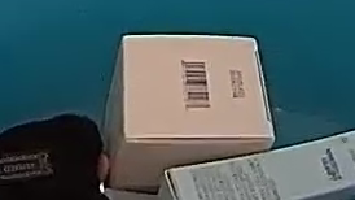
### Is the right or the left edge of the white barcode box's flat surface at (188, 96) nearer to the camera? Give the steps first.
Normal (right, down, forward): (0.15, -0.59, -0.80)
Result: Left.

